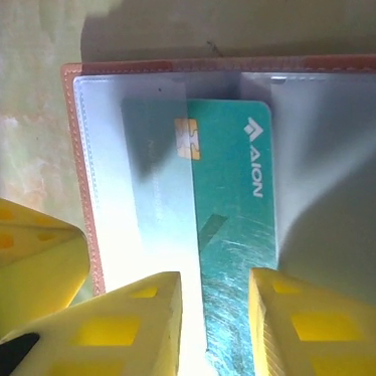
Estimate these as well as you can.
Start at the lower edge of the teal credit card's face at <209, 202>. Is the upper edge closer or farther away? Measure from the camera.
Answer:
closer
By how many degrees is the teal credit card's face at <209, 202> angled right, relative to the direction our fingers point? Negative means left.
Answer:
-38
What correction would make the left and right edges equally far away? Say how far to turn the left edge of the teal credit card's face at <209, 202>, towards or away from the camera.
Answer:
turn it 41 deg towards the camera
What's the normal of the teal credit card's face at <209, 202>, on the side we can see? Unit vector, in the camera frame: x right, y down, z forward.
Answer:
[-0.66, 0.32, -0.68]
